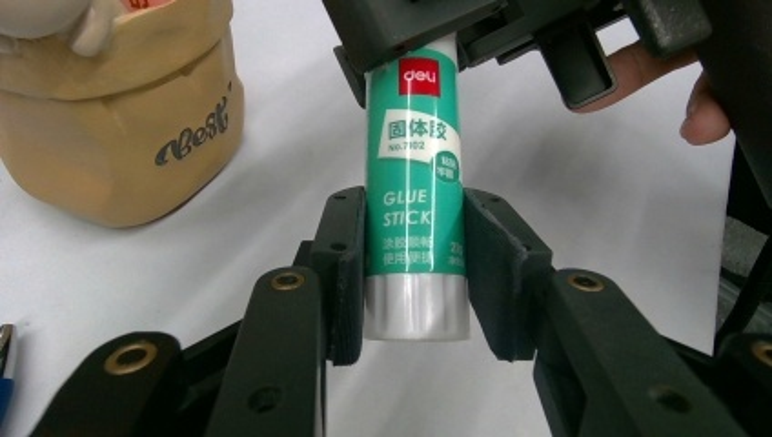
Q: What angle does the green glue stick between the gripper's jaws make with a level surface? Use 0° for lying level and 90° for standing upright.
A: 23 degrees
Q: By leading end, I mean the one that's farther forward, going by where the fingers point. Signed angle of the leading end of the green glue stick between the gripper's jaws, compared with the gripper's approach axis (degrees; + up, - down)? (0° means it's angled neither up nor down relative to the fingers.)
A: 63
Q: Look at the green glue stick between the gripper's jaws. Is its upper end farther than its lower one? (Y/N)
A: Y
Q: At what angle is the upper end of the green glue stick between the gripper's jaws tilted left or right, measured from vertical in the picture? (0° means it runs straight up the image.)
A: left by 2 degrees
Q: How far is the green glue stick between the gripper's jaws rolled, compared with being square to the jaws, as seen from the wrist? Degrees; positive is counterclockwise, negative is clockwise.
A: 1
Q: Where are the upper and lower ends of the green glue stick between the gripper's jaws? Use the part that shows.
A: (413, 36) and (421, 340)
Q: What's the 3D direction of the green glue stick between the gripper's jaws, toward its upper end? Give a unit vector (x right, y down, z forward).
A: (-0.01, -0.99, 0.16)
